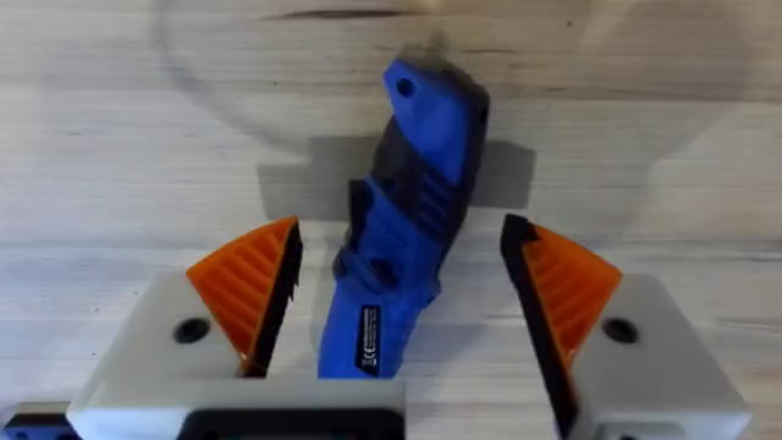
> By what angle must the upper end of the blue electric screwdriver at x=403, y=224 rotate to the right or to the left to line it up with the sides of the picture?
Turn it to the left by 18 degrees
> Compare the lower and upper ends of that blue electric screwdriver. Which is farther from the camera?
The lower end
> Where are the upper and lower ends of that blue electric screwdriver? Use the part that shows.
x=455, y=63 and x=351, y=387
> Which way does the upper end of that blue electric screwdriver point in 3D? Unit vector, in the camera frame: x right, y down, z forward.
(0.26, -0.84, -0.47)
